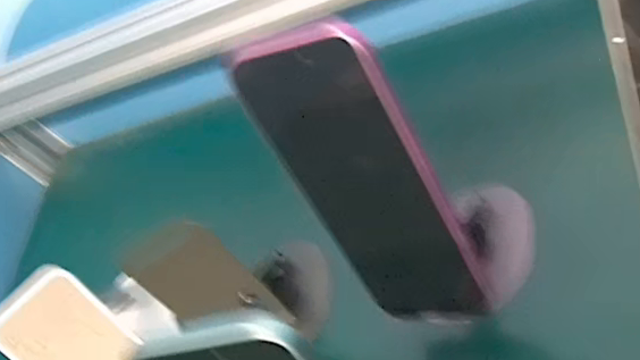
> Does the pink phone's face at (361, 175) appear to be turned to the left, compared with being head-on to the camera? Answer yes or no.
yes
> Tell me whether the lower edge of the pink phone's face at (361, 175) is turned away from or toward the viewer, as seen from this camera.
away from the viewer
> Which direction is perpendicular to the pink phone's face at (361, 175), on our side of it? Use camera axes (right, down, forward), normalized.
(-0.41, 0.65, -0.64)
